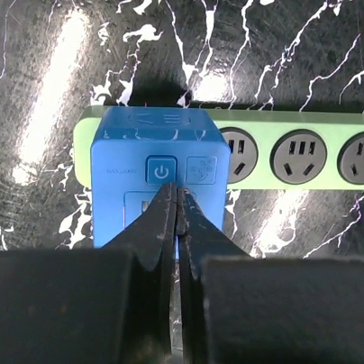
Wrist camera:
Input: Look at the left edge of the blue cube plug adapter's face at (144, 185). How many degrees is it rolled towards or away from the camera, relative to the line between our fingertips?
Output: Towards the camera by 5°
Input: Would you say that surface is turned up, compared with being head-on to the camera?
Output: No
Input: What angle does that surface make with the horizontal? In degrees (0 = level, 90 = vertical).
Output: 2°
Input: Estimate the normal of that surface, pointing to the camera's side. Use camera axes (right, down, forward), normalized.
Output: (0.08, 0.39, -0.92)
